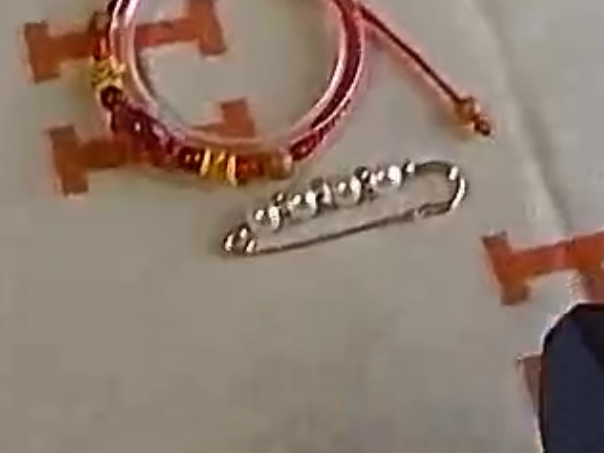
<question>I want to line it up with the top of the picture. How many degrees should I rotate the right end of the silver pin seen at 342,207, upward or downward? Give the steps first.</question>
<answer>Ends: right 465,175; left 219,237
Result: Turn it 14 deg downward.</answer>
